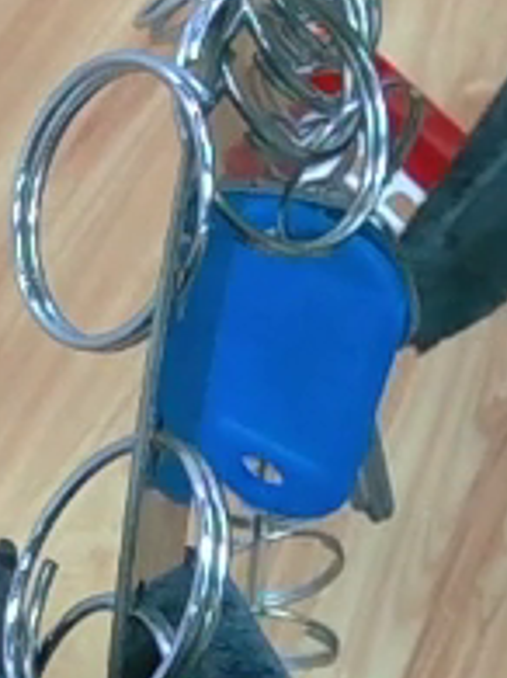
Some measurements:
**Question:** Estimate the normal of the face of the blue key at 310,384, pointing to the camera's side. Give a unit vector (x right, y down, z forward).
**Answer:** (0.53, 0.36, -0.77)

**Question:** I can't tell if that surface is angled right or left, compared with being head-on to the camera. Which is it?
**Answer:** Right.

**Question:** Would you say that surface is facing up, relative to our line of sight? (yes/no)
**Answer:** No.

